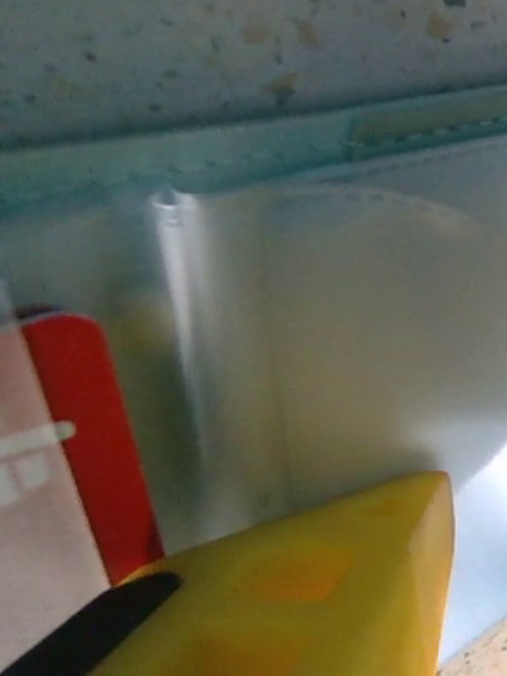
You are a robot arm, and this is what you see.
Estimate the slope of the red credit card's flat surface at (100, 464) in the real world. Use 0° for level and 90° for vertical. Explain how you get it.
Normal (right, down, forward): (0.42, 0.44, -0.79)
Up: (0.37, 0.49, -0.79)
Result: 4 deg
